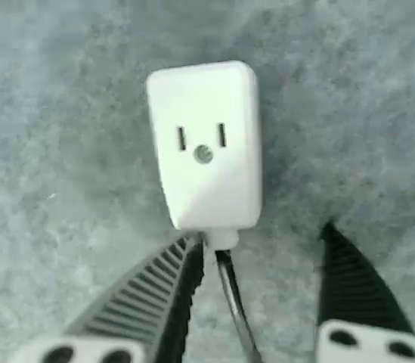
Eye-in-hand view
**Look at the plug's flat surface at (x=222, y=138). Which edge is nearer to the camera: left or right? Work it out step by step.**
Normal (right, down, forward): [-0.28, 0.27, -0.92]
Result: the right edge

